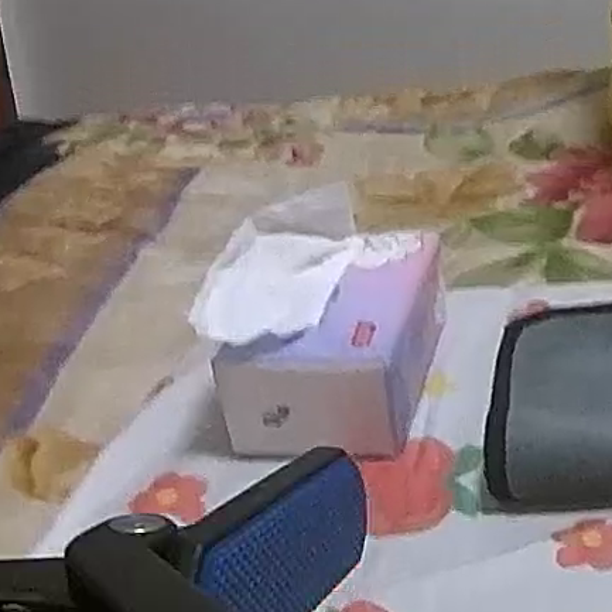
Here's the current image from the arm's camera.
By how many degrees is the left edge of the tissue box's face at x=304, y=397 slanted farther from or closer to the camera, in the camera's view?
Farther from the camera by 18 degrees
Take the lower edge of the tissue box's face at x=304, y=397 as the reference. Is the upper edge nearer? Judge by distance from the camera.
Yes
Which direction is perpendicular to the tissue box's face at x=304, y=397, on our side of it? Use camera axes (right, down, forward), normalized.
(-0.28, 0.41, -0.87)
